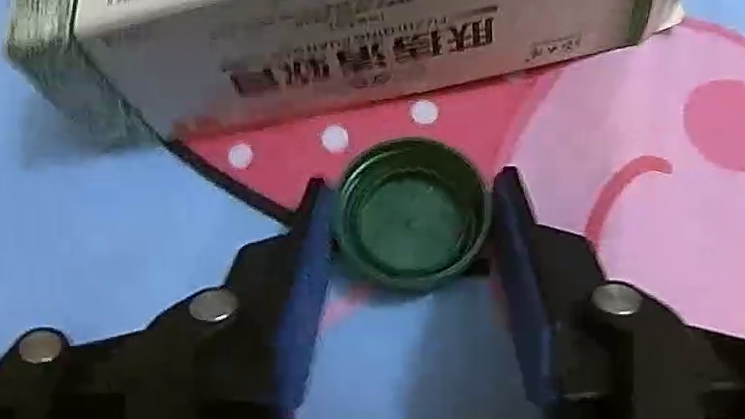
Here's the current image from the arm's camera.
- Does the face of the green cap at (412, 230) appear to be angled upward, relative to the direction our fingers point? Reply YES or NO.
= YES
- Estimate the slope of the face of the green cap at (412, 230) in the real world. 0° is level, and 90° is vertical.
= 4 deg
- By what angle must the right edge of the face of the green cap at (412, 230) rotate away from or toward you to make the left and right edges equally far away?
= Turn it 4 deg away from me
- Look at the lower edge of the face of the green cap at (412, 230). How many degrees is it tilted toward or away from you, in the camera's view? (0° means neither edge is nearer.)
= 12 deg toward me
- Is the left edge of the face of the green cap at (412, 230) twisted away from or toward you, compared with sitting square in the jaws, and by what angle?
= 5 deg away from me
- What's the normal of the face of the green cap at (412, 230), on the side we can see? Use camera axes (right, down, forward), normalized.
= [-0.14, -0.24, -0.96]
